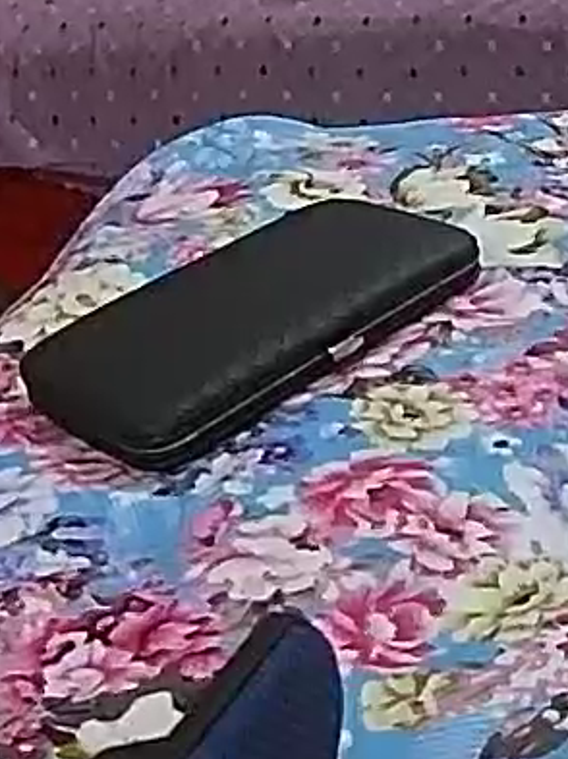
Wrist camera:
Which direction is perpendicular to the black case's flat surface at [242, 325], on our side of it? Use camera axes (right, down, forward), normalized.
x=-0.12, y=-0.84, z=-0.53
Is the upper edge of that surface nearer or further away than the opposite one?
Further away.
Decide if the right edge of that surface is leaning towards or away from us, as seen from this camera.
Towards us.
